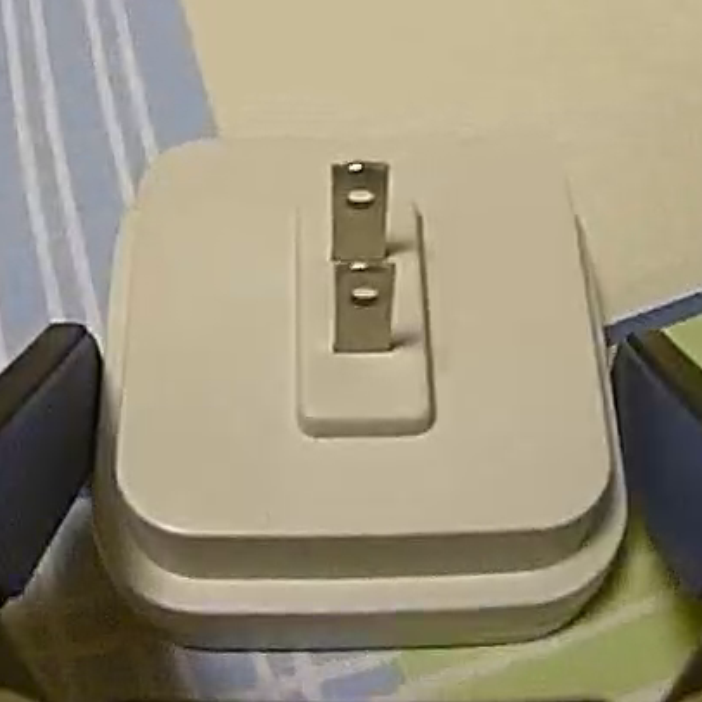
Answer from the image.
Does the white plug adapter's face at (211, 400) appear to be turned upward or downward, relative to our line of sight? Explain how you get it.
Normal (right, down, forward): (0.03, -0.49, -0.87)
Result: Up.
